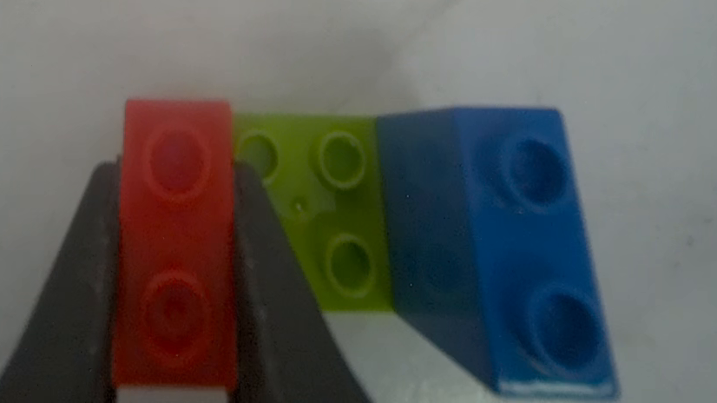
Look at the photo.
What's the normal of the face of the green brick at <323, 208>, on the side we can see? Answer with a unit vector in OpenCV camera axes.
x=0.24, y=0.10, z=-0.97
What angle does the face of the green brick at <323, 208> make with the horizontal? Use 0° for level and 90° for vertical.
2°
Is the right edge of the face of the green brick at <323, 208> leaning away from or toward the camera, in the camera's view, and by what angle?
away by 11°
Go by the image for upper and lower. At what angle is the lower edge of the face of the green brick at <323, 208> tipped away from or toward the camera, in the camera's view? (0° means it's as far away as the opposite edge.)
away by 6°
